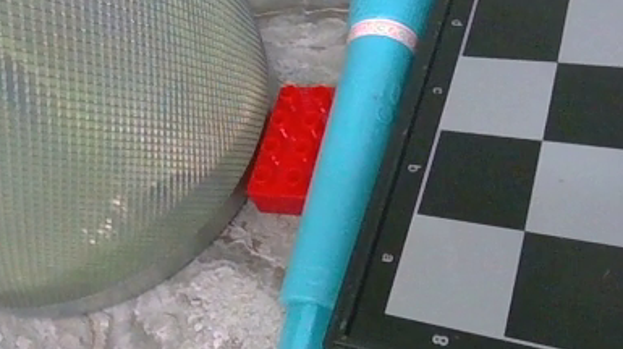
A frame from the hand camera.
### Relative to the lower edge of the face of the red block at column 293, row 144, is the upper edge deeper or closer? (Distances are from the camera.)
Deeper.

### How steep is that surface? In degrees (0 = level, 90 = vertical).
3°.

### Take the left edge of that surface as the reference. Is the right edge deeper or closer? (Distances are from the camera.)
Closer.

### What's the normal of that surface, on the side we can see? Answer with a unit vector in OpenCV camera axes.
(-0.25, -0.50, -0.83)

